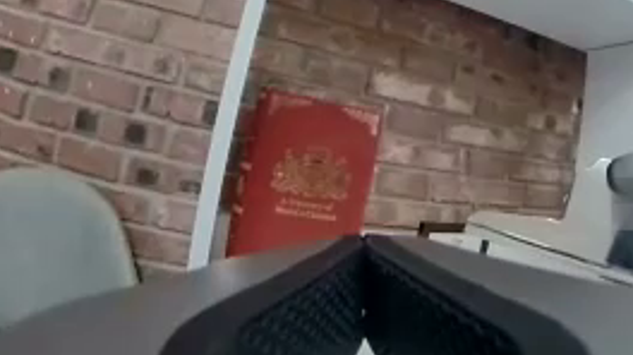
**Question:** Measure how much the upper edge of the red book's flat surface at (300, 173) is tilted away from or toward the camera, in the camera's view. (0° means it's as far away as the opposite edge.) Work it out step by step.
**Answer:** Normal (right, down, forward): (0.18, 0.20, -0.96)
Result: toward by 11°

